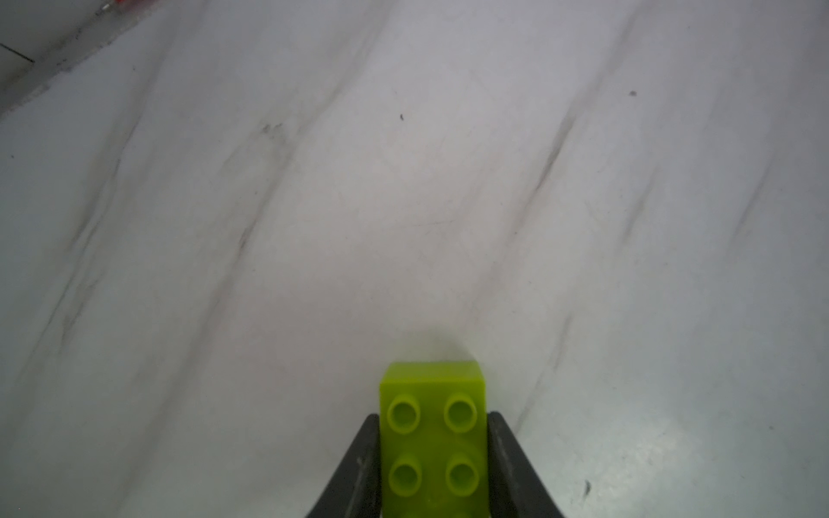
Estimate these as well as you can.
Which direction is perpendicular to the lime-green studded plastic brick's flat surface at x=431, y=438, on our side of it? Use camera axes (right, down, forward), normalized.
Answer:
x=-0.06, y=-0.02, z=-1.00
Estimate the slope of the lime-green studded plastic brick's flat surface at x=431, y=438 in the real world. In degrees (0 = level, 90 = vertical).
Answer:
1°
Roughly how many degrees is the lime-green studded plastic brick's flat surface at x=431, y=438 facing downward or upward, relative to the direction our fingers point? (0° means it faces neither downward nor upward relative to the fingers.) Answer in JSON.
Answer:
{"direction": "up", "degrees": 27}
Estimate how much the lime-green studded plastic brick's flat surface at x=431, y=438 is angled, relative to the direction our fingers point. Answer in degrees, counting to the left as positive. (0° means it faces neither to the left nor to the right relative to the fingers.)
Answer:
1
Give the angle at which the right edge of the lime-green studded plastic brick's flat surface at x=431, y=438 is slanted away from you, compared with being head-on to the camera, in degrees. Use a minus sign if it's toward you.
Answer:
0
